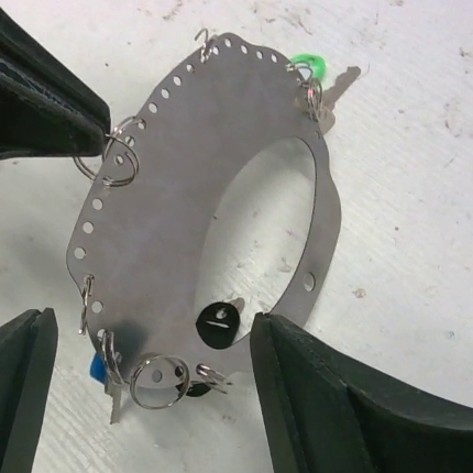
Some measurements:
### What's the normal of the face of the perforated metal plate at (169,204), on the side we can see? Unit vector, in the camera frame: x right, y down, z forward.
[0.70, -0.08, -0.71]

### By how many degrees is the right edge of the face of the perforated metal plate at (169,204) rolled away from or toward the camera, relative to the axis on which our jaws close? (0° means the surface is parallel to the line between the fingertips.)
Away by 35°.

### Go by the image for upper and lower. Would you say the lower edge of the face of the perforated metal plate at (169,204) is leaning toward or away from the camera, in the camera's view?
Toward.

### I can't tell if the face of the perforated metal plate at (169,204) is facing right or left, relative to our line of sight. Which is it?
Right.

